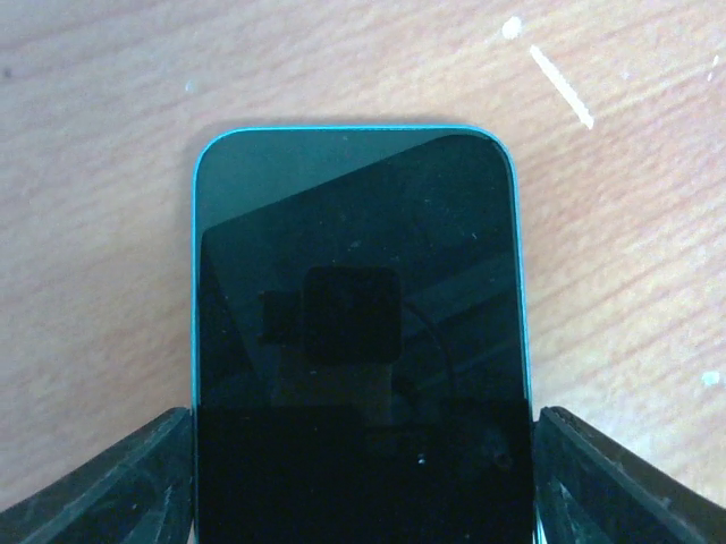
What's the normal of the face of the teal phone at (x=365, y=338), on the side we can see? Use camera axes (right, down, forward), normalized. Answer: x=0.06, y=-0.09, z=-0.99
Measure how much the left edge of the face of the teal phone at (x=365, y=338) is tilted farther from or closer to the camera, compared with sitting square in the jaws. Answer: closer by 4 degrees
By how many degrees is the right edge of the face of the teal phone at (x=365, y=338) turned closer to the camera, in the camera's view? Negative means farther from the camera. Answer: -4
